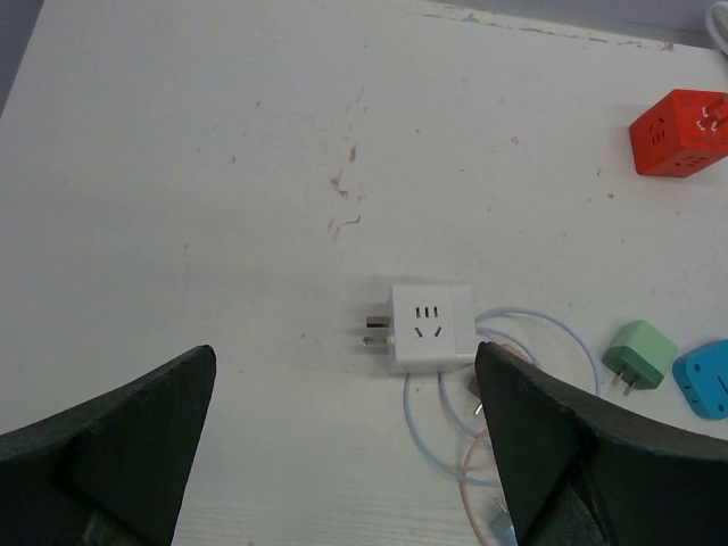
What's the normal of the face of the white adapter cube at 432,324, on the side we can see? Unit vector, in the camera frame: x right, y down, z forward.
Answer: x=0.03, y=-0.32, z=-0.95
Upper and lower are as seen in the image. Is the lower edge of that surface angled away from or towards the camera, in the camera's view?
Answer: towards
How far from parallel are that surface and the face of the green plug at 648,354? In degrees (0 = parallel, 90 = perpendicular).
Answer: 7 deg
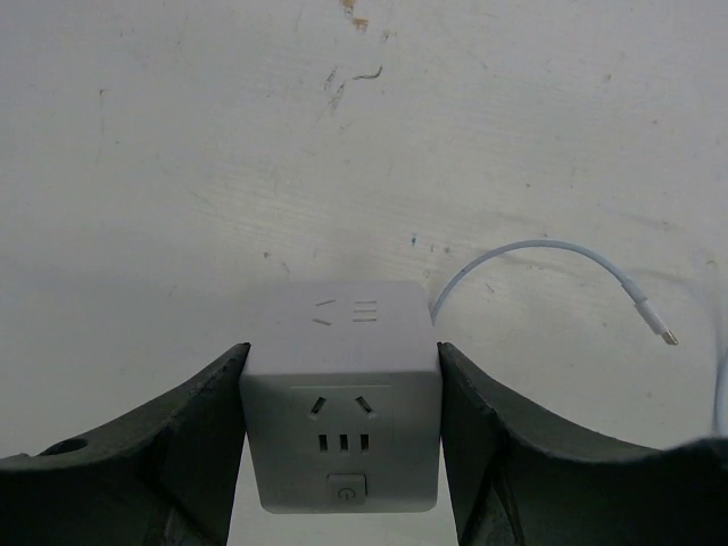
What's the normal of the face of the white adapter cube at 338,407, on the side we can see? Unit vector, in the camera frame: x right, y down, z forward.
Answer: x=0.00, y=0.34, z=-0.94
